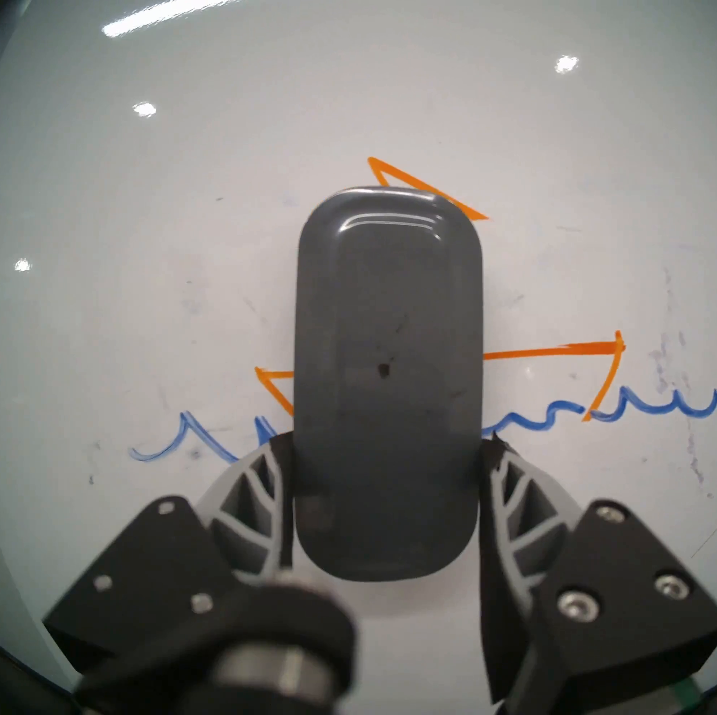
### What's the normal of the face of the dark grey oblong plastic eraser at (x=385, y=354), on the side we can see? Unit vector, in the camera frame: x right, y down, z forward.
(-0.01, -0.05, -1.00)

